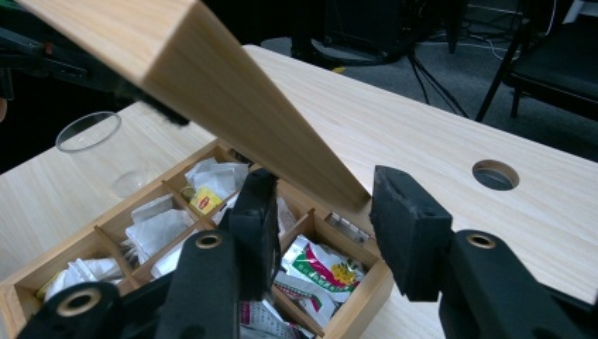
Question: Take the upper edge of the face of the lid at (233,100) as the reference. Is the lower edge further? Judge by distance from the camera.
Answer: yes

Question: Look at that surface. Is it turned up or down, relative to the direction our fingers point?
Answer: down

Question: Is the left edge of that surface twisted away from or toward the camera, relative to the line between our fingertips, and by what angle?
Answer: 40 degrees toward the camera

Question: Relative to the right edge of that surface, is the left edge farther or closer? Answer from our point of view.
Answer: closer

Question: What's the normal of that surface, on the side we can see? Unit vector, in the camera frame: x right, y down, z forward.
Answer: (0.65, 0.46, -0.61)

